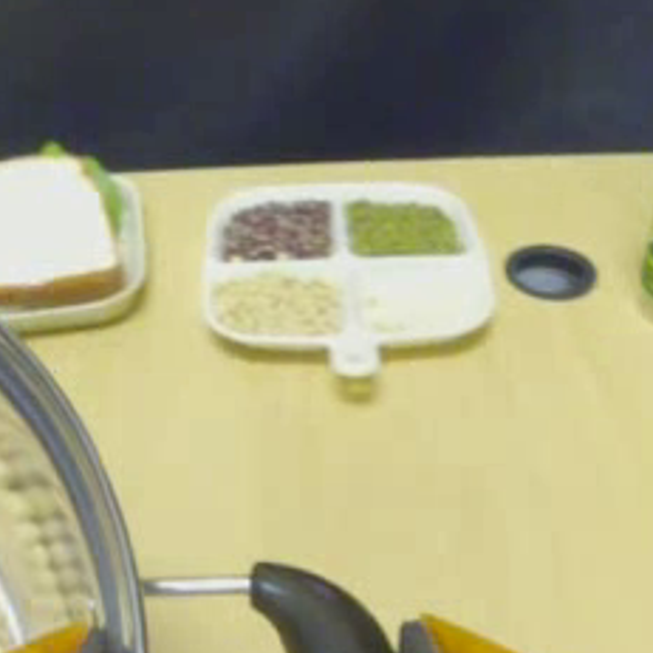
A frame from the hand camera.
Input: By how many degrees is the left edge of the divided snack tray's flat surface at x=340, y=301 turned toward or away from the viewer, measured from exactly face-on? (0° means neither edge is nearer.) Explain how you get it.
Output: Normal (right, down, forward): [-0.02, -0.74, -0.68]
Result: Away from the viewer by 1°.
